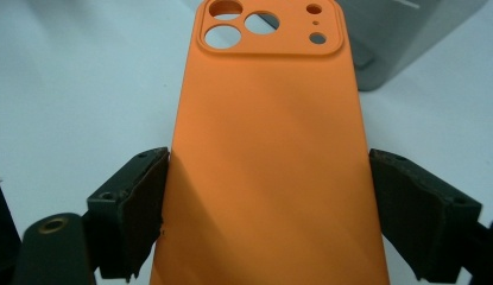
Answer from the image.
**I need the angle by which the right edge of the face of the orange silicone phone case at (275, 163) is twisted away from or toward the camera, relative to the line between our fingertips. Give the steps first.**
Normal (right, down, forward): (-0.03, -0.41, -0.91)
Line between the fingertips: (1.00, 0.01, 0.03)
Result: 3 deg toward

